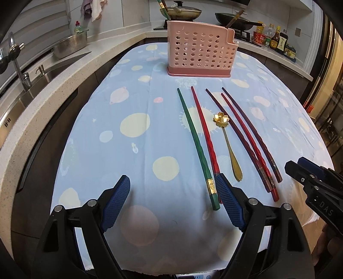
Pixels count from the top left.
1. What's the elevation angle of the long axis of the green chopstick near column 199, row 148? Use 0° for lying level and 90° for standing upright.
1 deg
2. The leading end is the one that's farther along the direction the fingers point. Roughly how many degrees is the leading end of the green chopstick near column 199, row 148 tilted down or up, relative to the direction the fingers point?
up by 37 deg
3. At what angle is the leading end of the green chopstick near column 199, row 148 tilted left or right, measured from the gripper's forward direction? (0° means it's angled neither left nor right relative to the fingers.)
left by 11 deg
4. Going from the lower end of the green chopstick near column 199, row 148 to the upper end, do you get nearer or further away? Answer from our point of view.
further away
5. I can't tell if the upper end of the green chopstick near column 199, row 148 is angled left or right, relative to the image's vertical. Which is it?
left
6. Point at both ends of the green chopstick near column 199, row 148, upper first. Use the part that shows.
column 177, row 88 and column 217, row 210
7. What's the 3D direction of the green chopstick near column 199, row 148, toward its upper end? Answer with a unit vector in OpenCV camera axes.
(-0.16, -0.79, 0.59)
